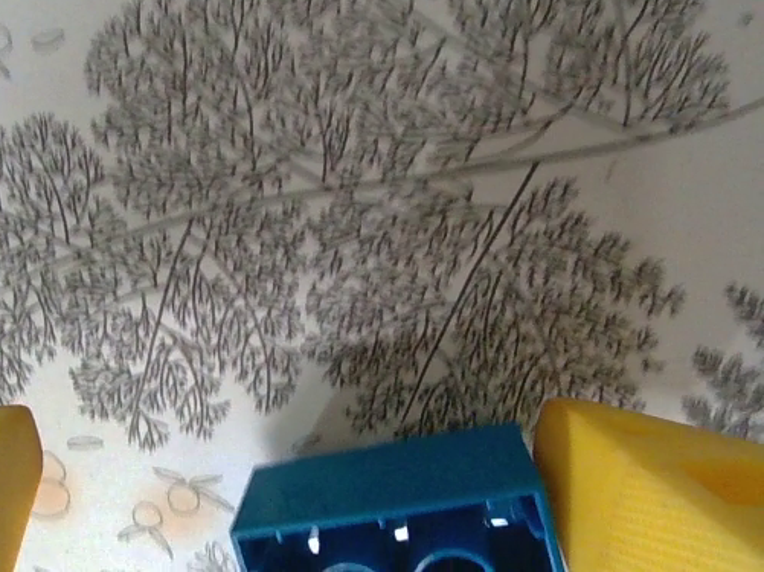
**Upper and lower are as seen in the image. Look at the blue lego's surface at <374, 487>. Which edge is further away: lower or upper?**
Upper

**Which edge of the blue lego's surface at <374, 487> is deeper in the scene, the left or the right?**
Left

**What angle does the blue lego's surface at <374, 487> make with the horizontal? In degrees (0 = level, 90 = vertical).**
85 degrees

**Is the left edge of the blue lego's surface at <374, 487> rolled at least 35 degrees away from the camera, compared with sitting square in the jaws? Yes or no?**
No

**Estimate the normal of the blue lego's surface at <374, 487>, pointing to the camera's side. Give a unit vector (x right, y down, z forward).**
x=-0.23, y=-0.96, z=-0.16

